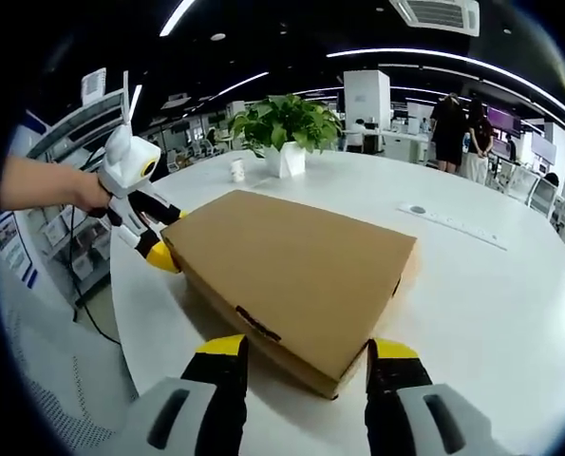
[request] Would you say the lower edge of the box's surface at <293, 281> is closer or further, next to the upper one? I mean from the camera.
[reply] Closer
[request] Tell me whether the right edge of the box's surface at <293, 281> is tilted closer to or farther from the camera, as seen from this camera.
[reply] Closer
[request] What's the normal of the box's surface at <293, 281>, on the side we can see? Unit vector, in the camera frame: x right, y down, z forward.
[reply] [-0.16, -0.85, -0.50]
